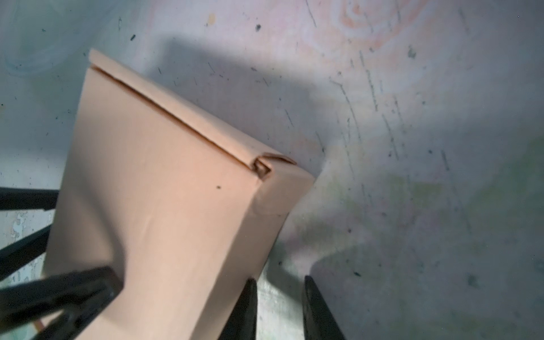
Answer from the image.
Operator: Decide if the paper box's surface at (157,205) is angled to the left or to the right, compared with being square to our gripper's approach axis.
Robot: To the left.
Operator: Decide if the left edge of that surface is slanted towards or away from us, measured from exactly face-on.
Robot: Away from us.
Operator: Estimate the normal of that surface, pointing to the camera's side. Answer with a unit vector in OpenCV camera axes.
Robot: x=-0.38, y=-0.03, z=-0.93
